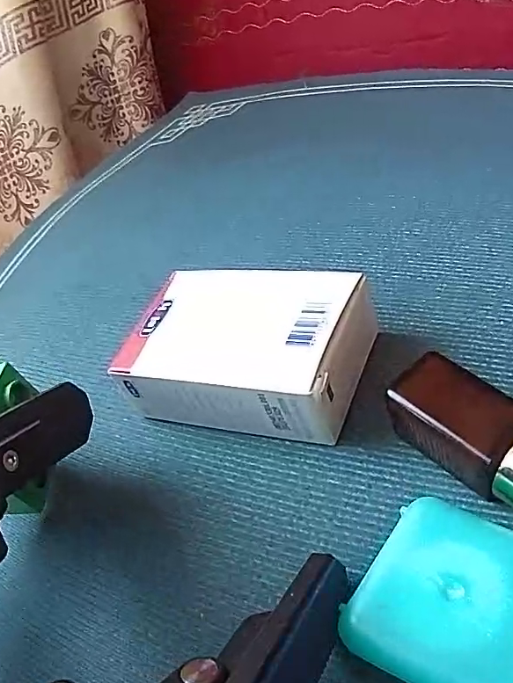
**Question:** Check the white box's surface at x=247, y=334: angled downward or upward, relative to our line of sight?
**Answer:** Upward.

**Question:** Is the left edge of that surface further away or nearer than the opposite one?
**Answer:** Further away.

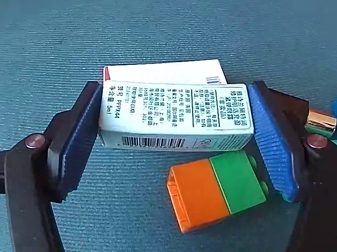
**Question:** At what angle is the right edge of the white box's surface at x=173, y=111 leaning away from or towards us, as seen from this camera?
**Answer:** 4 deg away from us.

